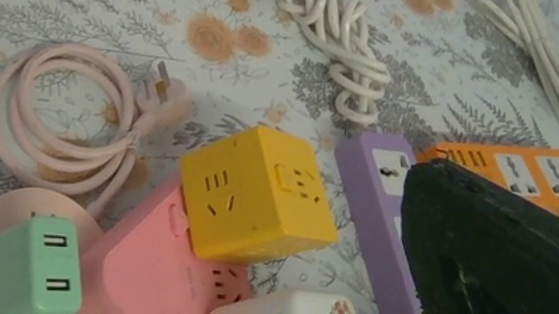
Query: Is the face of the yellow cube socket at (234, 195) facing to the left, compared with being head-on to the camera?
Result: yep
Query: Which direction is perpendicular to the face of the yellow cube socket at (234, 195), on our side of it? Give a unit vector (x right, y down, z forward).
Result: x=-0.53, y=-0.14, z=-0.84
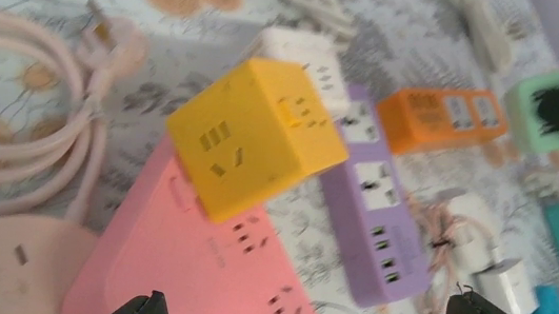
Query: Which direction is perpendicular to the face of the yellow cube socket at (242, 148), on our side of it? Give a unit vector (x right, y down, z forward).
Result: x=-0.46, y=0.12, z=-0.88
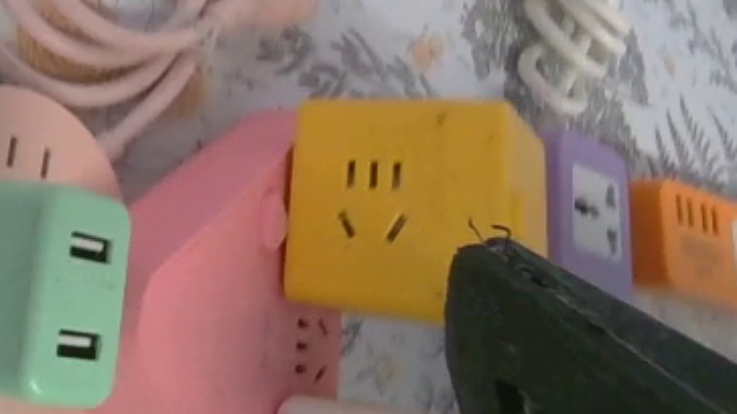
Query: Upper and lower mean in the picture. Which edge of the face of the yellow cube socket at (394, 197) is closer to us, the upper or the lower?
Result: the lower edge
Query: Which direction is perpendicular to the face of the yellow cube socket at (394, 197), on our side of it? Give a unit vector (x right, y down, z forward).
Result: x=-0.31, y=-0.17, z=-0.94
